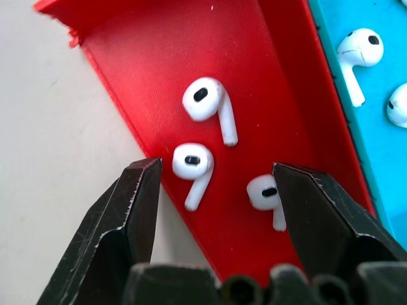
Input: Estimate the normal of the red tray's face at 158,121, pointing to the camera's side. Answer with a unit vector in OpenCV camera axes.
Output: [0.06, 0.15, -0.99]
